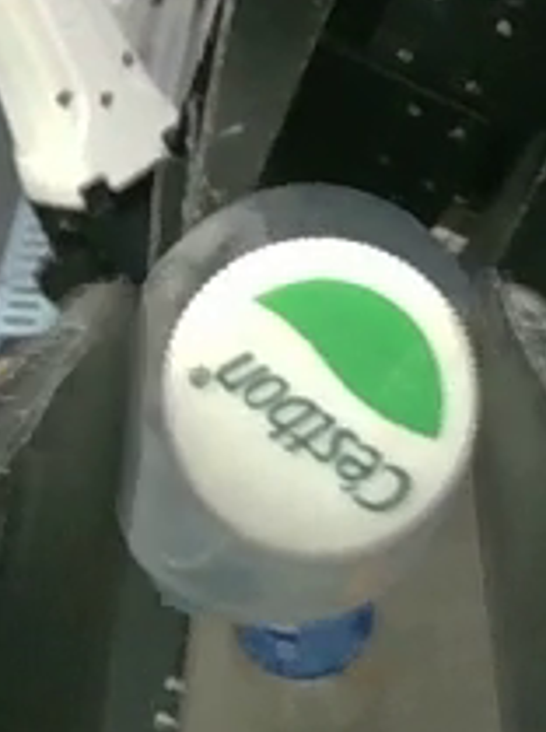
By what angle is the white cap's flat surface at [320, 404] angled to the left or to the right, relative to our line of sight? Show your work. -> Normal (right, down, forward): x=-0.04, y=0.03, z=-1.00
Result: 0°
